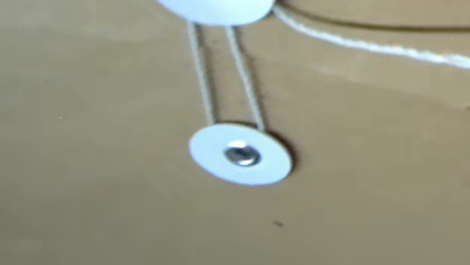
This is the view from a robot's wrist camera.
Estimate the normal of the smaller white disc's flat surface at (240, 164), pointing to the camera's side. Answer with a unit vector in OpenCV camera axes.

(-0.47, 0.78, -0.41)

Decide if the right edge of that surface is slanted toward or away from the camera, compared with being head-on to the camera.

Toward

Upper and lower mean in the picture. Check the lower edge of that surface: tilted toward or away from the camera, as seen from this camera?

Away

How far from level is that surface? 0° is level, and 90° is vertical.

74 deg

